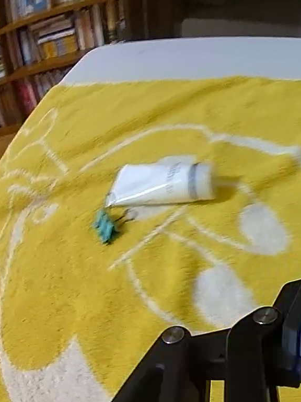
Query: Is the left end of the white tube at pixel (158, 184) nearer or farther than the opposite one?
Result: Farther.
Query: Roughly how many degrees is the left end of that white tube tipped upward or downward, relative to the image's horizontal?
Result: 4 degrees down.
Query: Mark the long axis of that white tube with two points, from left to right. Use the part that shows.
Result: (104, 188) and (213, 181)
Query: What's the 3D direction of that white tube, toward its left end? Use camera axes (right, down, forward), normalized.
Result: (-0.78, 0.04, 0.62)
